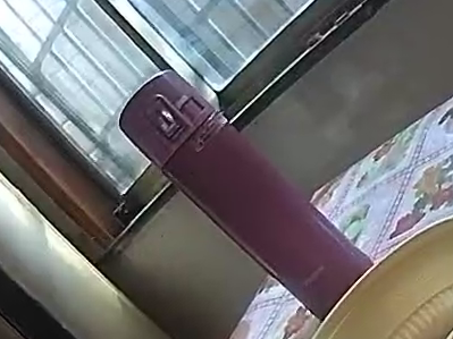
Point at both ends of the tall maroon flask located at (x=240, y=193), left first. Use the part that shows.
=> (x=134, y=95) and (x=350, y=289)
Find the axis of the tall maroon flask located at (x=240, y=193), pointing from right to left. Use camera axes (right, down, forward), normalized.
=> x=-0.75, y=-0.66, z=-0.06
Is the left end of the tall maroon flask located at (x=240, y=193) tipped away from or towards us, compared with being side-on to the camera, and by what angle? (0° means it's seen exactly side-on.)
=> 6 degrees towards
